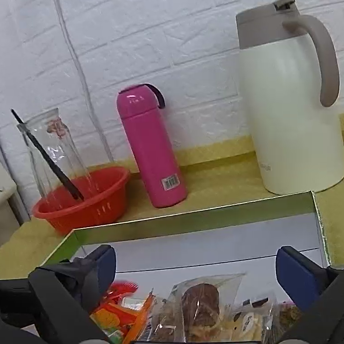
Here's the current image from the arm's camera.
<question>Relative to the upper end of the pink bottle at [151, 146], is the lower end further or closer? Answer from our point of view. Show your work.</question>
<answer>Ends: lower [169, 206]; upper [134, 85]
Axis, upper to lower (right, down, forward): x=0.27, y=0.93, z=0.23
Result: further</answer>
